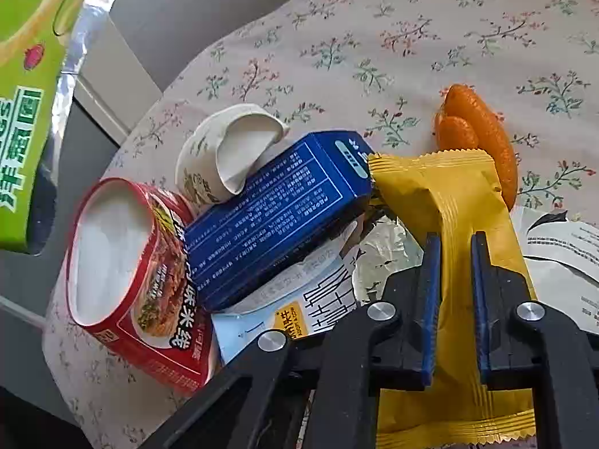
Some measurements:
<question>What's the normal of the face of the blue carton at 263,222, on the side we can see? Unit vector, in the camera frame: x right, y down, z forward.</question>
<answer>(-0.39, -0.36, -0.85)</answer>
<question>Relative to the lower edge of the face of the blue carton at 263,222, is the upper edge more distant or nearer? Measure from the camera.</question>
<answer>More distant</answer>
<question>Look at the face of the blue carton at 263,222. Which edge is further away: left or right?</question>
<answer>Left</answer>
